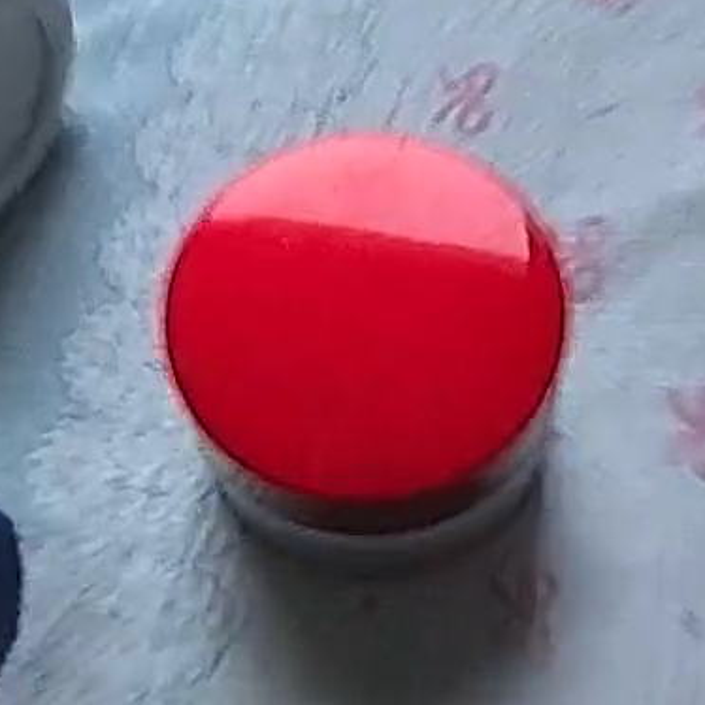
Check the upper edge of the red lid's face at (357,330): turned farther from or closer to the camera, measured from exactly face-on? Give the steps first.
Normal (right, down, forward): (-0.05, -0.34, -0.94)
Result: Farther
